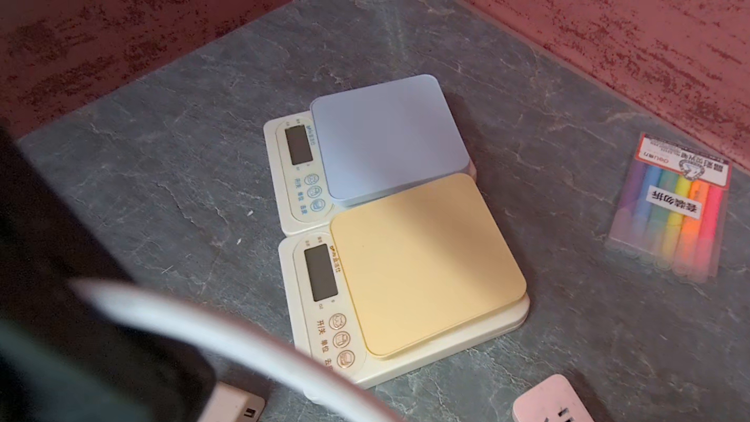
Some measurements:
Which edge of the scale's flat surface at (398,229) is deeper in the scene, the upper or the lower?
Upper.
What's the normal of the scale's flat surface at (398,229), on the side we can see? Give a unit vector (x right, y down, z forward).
(-0.23, -0.63, -0.74)
